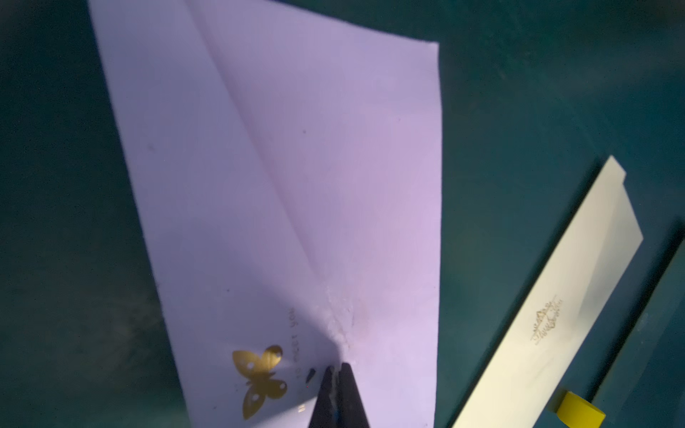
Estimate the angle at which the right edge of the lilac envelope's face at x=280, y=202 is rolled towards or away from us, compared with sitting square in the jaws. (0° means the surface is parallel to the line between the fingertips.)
21 degrees away

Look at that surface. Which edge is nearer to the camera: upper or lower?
upper

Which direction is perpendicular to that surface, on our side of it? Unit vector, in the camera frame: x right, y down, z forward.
[0.38, 0.20, -0.91]

